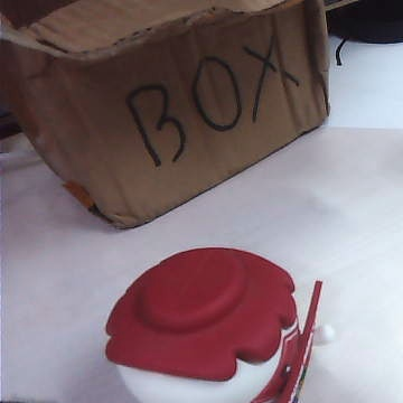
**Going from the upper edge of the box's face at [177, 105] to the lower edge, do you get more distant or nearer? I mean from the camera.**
More distant.

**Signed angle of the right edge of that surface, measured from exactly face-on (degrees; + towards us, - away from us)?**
-31

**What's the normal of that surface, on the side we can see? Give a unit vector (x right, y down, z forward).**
[0.54, 0.34, -0.77]

